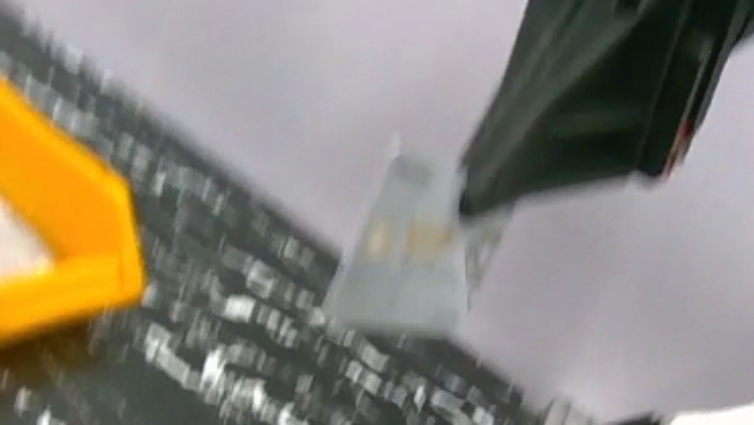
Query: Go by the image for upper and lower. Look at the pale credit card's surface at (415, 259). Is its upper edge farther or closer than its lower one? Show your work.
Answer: Normal (right, down, forward): x=0.68, y=0.34, z=-0.65
Result: Closer
